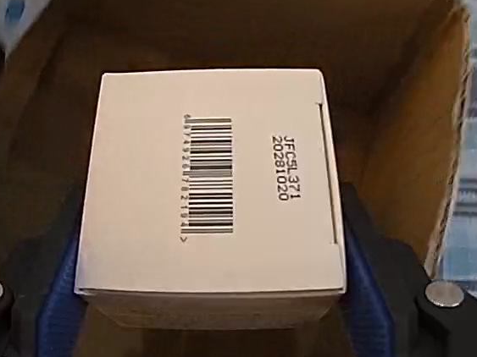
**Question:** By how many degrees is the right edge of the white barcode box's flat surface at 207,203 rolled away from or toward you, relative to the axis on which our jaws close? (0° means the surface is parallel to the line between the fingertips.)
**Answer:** Toward me by 6°

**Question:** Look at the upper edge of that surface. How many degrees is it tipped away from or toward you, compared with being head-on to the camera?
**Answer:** Away from me by 20°

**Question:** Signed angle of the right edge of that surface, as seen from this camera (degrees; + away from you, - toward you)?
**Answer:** -6

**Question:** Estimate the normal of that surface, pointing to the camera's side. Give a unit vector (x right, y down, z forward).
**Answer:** [-0.05, -0.39, -0.92]

